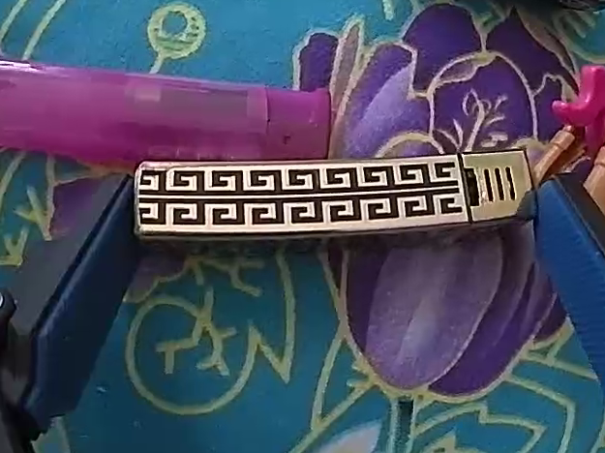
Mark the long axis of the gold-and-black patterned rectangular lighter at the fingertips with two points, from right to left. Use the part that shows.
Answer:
(532, 187) and (134, 199)
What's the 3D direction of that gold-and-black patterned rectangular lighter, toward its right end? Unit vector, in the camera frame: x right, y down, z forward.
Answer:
(1.00, -0.03, 0.07)
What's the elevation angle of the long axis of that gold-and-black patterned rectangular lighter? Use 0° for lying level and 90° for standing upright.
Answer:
2°
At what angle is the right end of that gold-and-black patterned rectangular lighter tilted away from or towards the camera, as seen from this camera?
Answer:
away from the camera by 8°
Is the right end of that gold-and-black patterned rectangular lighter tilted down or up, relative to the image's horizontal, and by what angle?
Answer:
up by 2°
